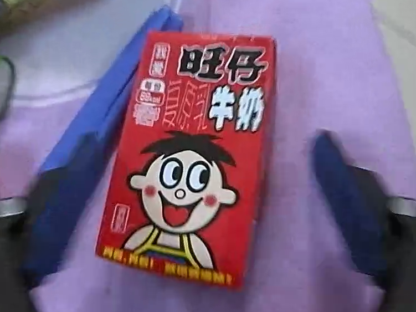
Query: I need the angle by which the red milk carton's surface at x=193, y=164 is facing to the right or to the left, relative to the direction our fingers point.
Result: Left by 9 degrees
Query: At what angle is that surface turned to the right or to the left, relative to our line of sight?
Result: Left by 8 degrees
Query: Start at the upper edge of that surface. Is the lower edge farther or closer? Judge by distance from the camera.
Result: Closer
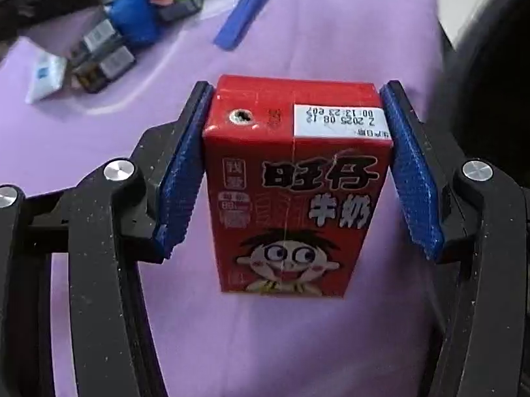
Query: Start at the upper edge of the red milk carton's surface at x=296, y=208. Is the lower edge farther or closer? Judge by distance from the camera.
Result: Farther
